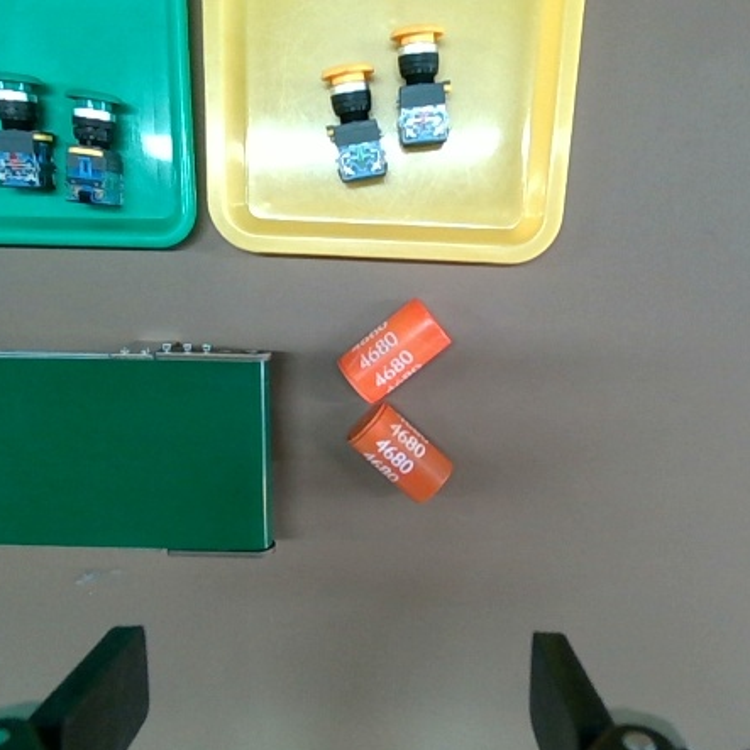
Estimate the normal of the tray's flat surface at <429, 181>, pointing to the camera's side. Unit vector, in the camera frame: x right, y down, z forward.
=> x=-0.02, y=0.21, z=-0.98
